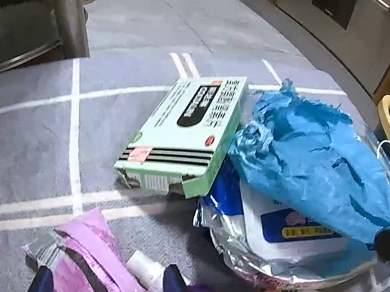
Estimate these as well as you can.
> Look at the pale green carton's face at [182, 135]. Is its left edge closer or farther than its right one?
Farther
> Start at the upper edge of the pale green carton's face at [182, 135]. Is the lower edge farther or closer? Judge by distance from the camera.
Closer
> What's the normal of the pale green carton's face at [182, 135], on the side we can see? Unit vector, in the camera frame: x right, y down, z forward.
x=-0.16, y=-0.77, z=-0.61
